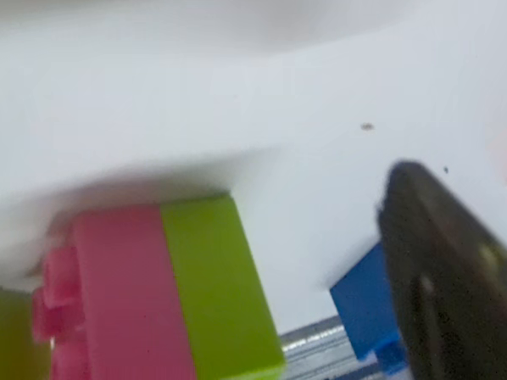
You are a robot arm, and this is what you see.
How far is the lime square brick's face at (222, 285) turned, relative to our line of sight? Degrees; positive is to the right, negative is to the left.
20
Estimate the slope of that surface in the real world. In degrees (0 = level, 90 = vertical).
88°
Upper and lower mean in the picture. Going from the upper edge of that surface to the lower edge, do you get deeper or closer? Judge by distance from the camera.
Closer
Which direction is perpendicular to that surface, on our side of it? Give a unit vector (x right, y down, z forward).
(0.36, -0.45, -0.82)
